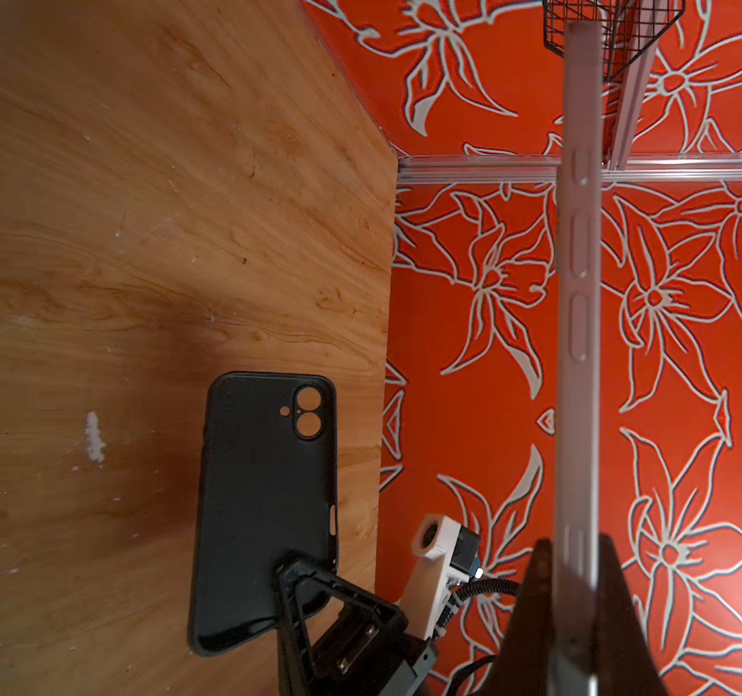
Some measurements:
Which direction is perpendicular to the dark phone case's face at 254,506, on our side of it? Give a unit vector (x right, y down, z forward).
[0.56, -0.15, -0.81]

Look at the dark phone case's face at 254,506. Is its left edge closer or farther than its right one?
closer

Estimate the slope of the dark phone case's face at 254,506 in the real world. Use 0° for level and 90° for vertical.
30°

